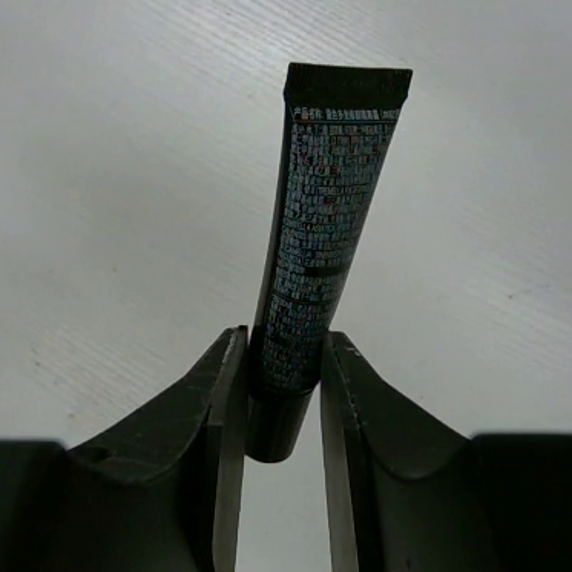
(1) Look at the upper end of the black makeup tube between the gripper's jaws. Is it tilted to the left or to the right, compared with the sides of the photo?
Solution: Right.
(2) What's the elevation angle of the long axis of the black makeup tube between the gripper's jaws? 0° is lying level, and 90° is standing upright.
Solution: 26 degrees.
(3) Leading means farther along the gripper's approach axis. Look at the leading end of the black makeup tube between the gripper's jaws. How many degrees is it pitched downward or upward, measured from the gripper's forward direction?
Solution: Up by 69 degrees.
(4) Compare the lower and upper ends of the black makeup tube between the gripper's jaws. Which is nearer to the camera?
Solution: Upper.
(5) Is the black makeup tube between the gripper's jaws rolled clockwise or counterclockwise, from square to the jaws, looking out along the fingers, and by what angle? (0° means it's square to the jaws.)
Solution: CW by 12 degrees.
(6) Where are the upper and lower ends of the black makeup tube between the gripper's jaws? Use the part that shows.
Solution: (357, 58) and (261, 460)
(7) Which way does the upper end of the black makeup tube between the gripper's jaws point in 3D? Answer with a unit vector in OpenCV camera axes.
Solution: (0.19, -0.84, -0.50)
